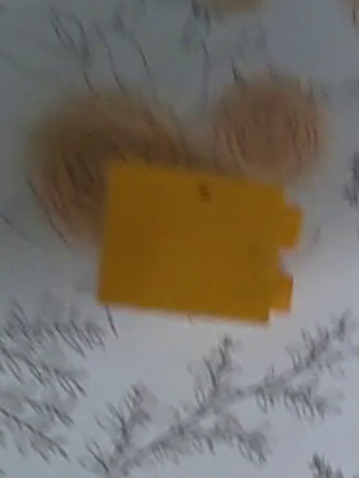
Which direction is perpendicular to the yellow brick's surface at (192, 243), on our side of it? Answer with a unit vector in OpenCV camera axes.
[-0.10, -0.08, -0.99]
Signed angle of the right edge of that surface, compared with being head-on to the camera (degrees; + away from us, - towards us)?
-5
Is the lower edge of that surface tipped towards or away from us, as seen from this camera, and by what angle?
towards by 4°
